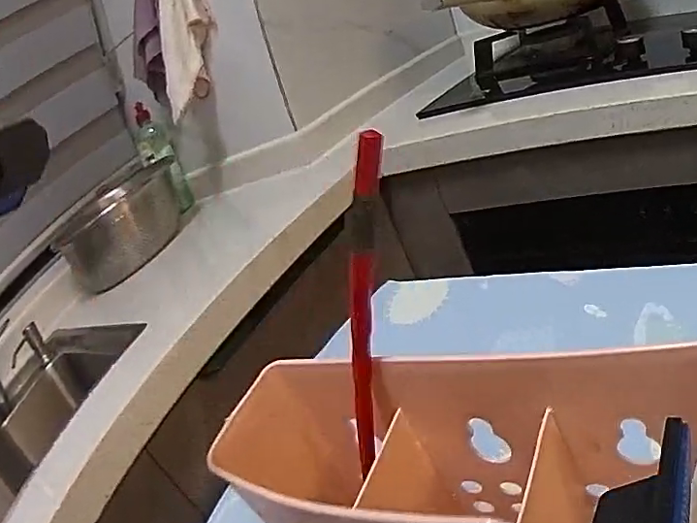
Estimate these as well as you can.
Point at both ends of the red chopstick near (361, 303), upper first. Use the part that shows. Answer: (370, 129) and (370, 477)
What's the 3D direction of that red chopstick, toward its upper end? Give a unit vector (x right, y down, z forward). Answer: (0.01, -0.93, -0.36)
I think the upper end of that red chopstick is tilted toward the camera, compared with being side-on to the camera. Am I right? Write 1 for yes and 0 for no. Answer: 1
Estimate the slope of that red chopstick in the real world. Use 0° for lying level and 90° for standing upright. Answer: 63°
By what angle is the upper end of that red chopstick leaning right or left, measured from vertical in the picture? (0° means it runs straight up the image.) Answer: 0°
